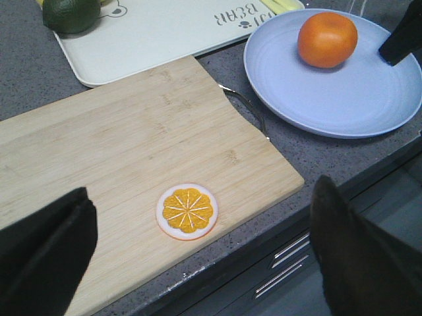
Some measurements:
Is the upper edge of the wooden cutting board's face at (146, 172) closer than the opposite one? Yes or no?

No

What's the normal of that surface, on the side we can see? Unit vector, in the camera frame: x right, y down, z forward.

[0.02, -0.57, -0.82]

